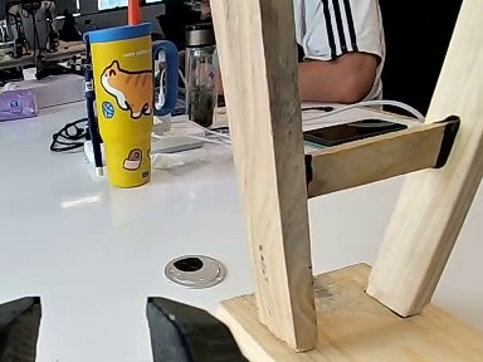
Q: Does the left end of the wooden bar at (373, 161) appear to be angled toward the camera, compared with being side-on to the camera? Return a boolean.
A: True
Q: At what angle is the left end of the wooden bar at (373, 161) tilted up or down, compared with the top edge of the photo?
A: 15 degrees down.
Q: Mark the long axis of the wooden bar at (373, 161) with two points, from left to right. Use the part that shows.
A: (305, 179) and (451, 141)
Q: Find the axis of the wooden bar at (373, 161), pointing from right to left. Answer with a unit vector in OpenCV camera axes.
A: x=-0.82, y=0.19, z=-0.54
